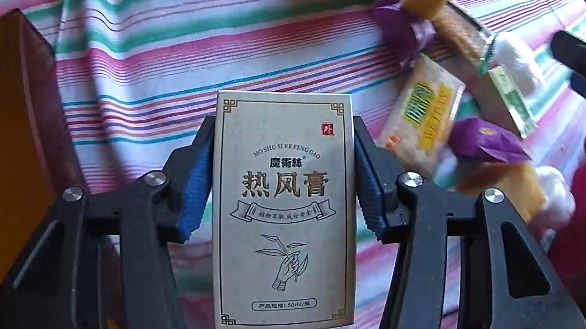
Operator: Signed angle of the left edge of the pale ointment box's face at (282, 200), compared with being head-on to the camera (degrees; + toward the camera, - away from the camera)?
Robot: 1
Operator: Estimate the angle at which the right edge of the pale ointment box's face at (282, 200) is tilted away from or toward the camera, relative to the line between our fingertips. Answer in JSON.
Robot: {"direction": "none", "degrees": 0}
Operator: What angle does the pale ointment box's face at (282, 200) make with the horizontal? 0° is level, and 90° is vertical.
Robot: 7°
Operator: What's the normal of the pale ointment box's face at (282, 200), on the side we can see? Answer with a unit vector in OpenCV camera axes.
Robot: [0.04, -0.13, -0.99]
